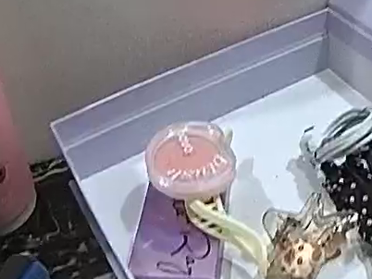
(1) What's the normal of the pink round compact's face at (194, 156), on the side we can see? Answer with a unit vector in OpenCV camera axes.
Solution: [-0.10, -0.66, -0.74]
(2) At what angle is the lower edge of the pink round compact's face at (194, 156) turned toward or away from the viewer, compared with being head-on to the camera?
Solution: Toward by 40 deg.
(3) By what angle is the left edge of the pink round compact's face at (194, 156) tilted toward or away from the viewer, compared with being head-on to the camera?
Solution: Away by 7 deg.
